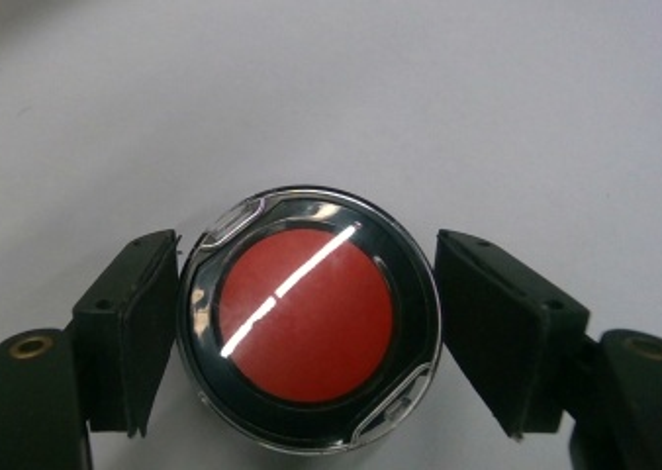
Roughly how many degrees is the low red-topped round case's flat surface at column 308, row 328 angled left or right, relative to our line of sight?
7 degrees right
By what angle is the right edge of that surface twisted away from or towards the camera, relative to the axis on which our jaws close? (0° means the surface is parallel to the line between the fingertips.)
0 degrees
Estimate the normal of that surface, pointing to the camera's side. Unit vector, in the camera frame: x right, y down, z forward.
(0.16, -0.33, -0.93)
